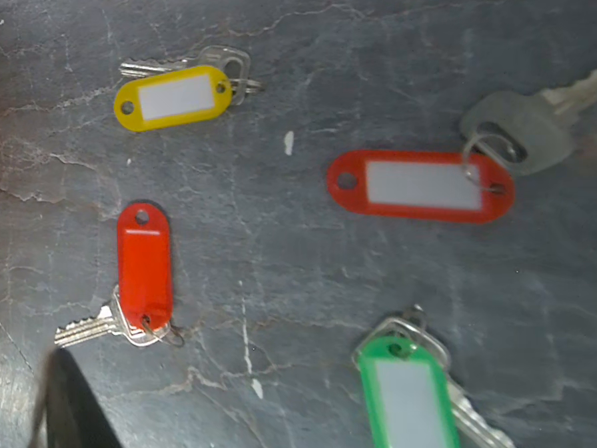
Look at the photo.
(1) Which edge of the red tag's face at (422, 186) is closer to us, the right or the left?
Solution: The left edge.
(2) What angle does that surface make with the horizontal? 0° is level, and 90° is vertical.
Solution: 2°.
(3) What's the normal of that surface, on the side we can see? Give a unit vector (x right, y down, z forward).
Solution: (0.09, 0.08, -0.99)
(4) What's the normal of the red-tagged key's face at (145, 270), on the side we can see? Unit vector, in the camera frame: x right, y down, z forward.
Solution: (0.11, -0.01, -0.99)
